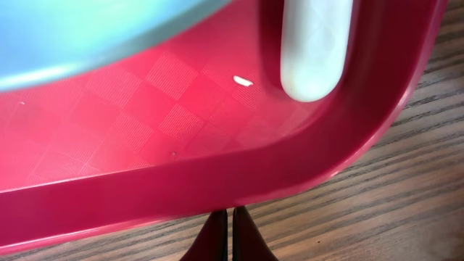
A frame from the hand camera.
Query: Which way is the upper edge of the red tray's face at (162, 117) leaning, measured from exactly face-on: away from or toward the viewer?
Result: Toward the viewer.
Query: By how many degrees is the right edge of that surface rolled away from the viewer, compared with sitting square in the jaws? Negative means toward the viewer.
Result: 9
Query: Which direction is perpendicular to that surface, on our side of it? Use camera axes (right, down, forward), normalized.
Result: [0.16, 0.43, -0.89]
